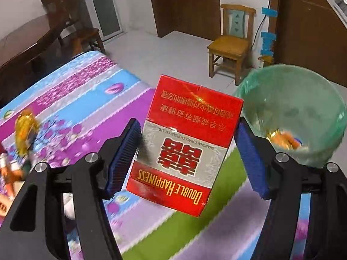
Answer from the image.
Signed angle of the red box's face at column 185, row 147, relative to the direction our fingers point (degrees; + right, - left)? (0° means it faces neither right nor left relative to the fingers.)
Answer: -8
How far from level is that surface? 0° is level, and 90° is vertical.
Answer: 38 deg
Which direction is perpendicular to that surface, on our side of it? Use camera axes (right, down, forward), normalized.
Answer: (-0.18, 0.07, -0.98)
